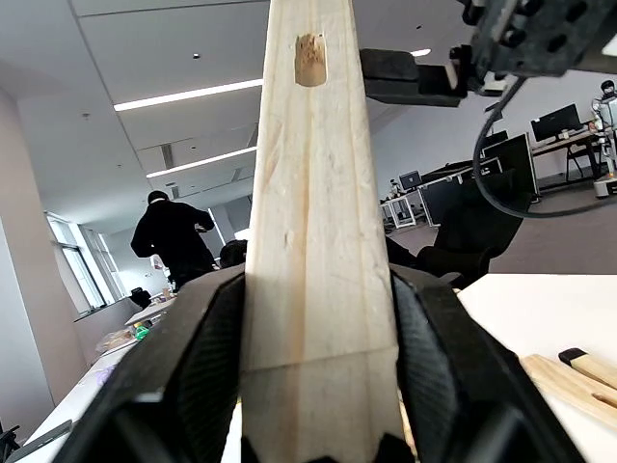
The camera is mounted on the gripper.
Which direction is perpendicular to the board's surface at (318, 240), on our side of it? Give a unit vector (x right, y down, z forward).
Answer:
[-0.09, -0.45, -0.89]
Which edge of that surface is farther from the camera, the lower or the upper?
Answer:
Upper
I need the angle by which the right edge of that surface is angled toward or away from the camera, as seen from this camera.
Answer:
Toward by 3 deg
